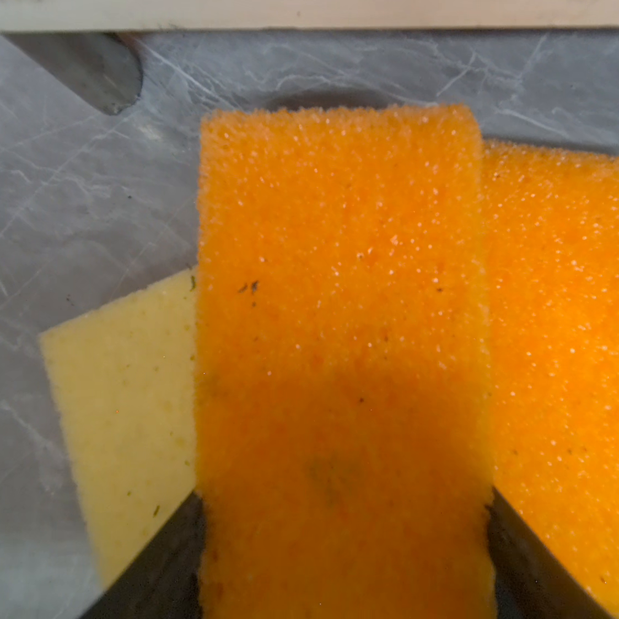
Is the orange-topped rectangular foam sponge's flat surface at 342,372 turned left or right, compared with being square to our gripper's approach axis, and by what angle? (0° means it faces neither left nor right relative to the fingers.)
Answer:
3° left
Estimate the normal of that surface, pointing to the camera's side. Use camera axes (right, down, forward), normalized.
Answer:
[-0.13, -0.04, -0.99]
